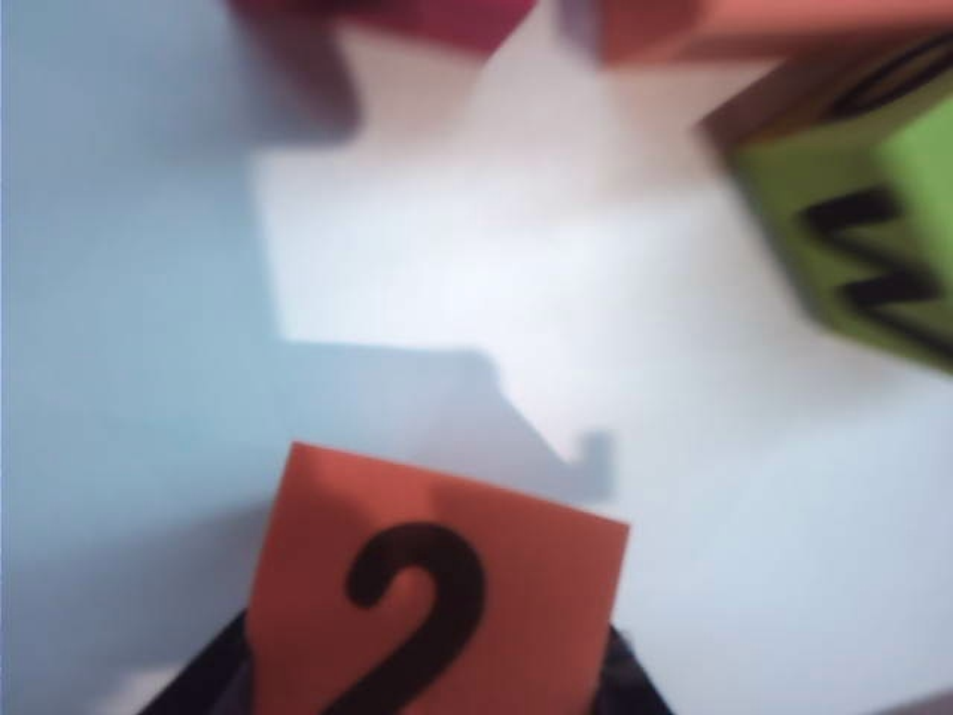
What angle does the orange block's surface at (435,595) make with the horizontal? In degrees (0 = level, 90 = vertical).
33°
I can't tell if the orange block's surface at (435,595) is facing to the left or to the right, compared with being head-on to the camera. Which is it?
left
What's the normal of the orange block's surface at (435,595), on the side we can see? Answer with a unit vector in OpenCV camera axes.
x=-0.13, y=-0.28, z=-0.95
